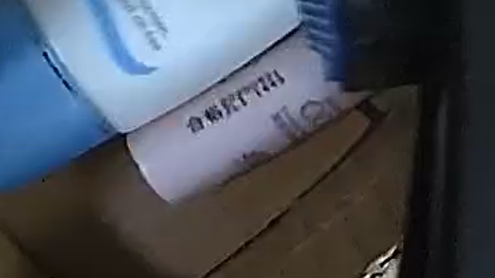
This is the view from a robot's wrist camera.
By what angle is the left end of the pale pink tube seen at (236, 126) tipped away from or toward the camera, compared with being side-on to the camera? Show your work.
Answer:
Ends: left (142, 181); right (327, 66)
Axis, right to left (right, down, forward): [-0.82, 0.56, 0.13]
Result: away by 7°
